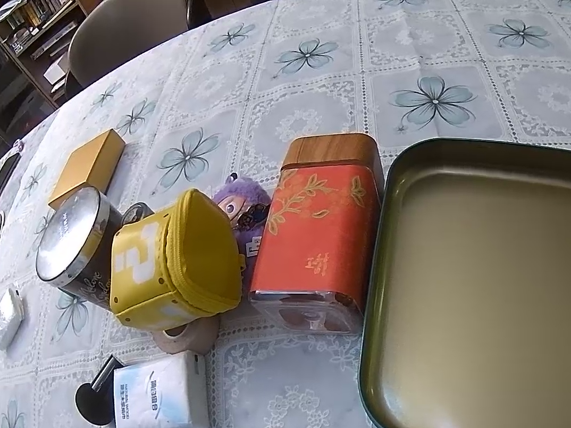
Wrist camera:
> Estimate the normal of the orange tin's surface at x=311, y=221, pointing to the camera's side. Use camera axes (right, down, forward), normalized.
[-0.36, -0.55, -0.76]
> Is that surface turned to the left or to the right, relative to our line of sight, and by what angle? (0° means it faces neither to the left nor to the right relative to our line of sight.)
21 degrees left
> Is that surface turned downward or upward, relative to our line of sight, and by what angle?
34 degrees up
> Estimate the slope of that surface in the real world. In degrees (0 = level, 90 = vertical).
1 degree
